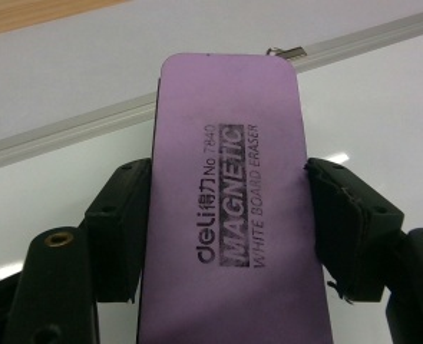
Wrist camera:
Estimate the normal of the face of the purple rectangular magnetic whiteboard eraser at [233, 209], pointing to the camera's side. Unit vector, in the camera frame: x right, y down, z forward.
x=0.06, y=-0.42, z=-0.91
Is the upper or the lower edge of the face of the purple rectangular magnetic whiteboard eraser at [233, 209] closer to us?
Lower.
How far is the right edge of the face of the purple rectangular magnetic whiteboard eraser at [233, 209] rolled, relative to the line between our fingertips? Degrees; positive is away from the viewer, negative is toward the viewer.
2
